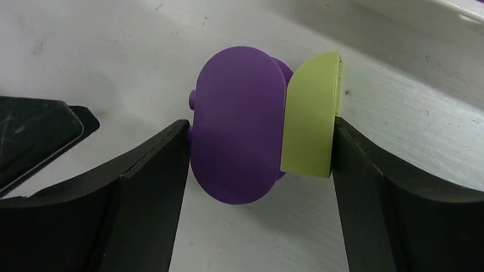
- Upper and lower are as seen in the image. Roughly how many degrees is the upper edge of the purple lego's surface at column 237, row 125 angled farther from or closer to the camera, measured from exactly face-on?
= 5 degrees closer
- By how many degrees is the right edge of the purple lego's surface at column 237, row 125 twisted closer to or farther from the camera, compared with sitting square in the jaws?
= 12 degrees closer
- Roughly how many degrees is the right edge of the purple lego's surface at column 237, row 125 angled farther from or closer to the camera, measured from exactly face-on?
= 18 degrees closer
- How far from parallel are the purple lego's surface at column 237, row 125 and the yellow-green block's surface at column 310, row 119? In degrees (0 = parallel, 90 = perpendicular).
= 2 degrees
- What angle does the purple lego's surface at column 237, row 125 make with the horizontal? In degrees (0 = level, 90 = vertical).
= 2 degrees
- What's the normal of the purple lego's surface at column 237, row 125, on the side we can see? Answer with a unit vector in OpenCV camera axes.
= x=-0.30, y=0.11, z=-0.95
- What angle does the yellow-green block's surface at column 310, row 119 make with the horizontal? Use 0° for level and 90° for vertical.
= 4 degrees
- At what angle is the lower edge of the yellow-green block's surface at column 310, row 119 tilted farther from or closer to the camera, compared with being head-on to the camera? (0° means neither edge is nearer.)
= 3 degrees farther
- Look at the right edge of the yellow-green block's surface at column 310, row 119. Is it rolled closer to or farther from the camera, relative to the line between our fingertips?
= closer
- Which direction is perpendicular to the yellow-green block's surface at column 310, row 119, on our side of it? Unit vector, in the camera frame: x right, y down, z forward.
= x=-0.27, y=0.11, z=-0.96
